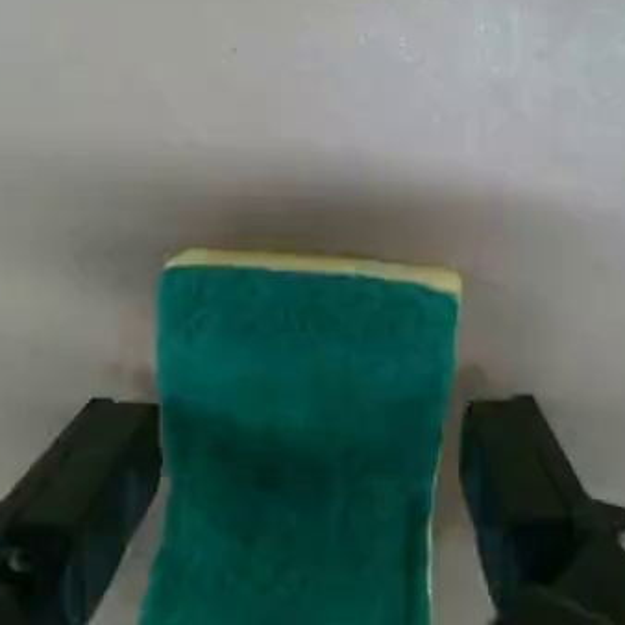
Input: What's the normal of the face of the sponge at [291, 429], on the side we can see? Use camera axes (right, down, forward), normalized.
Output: (-0.11, 0.20, -0.97)
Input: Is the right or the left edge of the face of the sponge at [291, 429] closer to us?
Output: right
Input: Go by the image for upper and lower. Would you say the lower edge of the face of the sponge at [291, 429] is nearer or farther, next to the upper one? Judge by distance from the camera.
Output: farther
